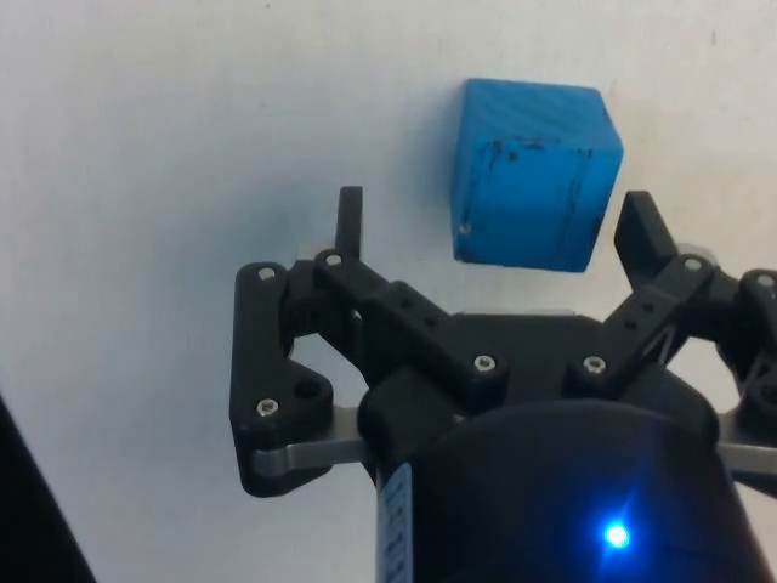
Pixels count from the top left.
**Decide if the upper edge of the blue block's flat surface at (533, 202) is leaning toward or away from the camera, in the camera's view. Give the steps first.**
Normal (right, down, forward): x=-0.07, y=0.59, z=-0.80
Result: toward

